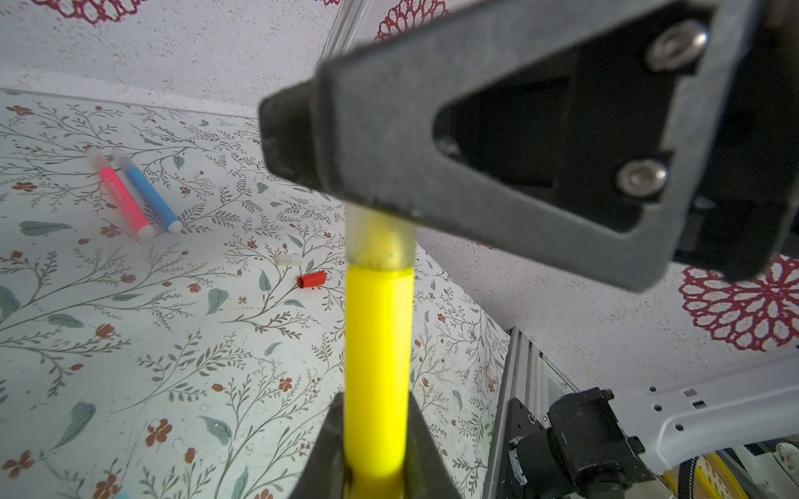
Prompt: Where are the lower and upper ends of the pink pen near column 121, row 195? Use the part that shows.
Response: column 149, row 238 and column 89, row 147

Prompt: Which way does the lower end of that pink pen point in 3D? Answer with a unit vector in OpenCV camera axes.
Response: [0.71, 0.66, -0.22]

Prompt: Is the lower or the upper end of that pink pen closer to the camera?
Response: The lower end.

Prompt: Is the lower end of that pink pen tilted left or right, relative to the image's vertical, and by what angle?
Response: Right by 33 degrees.

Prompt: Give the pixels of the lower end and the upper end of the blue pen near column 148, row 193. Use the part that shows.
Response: column 179, row 232 and column 113, row 148

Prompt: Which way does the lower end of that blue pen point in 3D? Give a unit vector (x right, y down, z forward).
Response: [0.73, 0.65, -0.19]

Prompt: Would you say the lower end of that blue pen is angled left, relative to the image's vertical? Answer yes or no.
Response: No.

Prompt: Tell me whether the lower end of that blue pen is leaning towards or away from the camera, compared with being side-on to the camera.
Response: Towards the camera.

